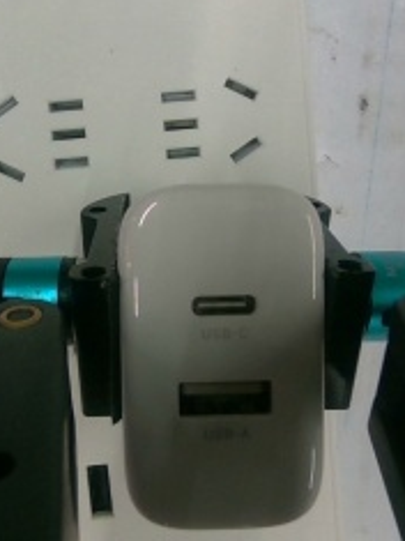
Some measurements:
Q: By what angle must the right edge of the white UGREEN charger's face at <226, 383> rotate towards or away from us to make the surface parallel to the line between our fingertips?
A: turn it away from us by 1 degree
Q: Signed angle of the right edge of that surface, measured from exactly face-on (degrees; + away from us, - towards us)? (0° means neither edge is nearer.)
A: 7
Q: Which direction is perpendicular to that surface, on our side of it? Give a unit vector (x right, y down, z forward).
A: x=0.07, y=0.06, z=-1.00
